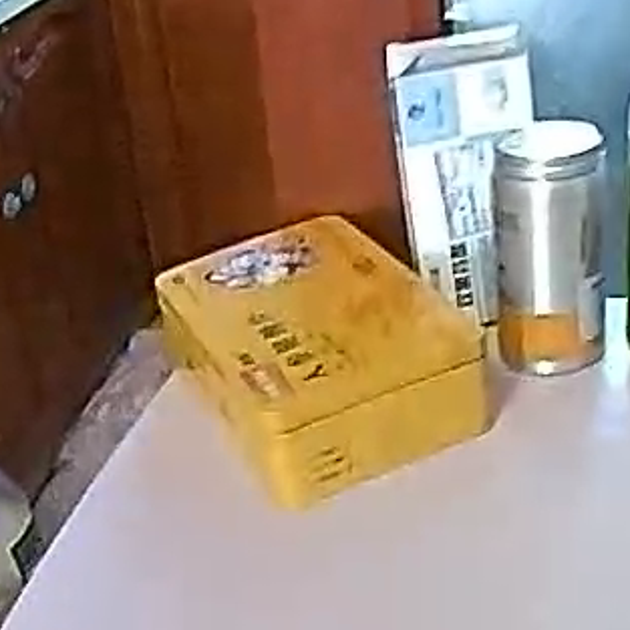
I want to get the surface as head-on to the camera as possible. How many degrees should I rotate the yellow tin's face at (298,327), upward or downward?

turn it down by 62°

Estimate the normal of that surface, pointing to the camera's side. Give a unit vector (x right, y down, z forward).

x=-0.16, y=-0.88, z=-0.45

